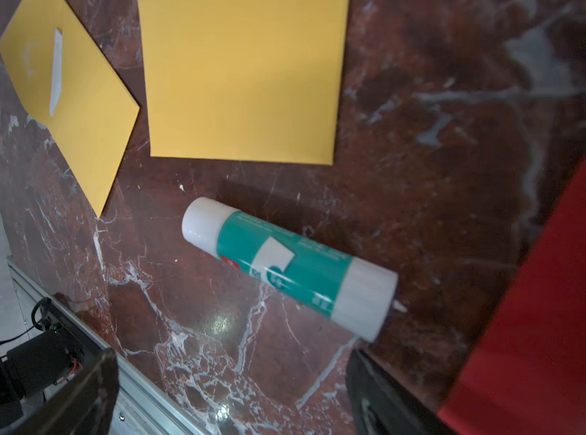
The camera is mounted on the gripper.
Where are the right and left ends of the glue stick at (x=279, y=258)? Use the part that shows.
(x=396, y=317) and (x=185, y=210)

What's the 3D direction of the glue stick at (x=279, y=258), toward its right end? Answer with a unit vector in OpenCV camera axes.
x=0.90, y=0.35, z=-0.28

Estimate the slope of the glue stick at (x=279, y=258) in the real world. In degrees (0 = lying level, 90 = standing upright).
1 deg

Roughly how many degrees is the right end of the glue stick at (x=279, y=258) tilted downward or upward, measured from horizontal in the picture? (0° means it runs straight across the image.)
27 deg down

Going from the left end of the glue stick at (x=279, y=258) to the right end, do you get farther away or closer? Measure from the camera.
Closer

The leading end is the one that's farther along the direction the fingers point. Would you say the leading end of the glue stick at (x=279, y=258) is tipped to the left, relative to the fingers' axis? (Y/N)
Y

